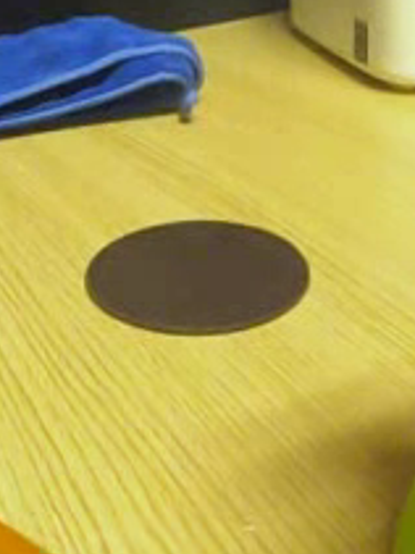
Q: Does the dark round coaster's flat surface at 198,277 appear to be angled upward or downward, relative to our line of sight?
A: Upward
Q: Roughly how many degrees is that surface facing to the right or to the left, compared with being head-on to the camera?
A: 2 deg to the left
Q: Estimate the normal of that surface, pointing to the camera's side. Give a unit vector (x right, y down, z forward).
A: [-0.02, -0.84, -0.54]
